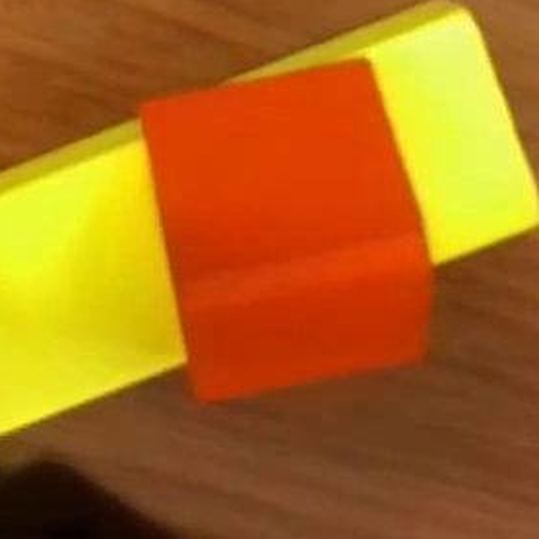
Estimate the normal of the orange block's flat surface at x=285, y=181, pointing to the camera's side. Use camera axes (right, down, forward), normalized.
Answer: x=-0.06, y=-0.45, z=-0.89
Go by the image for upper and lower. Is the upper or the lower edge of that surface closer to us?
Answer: the lower edge
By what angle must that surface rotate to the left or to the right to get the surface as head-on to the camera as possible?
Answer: turn it to the right by 3°
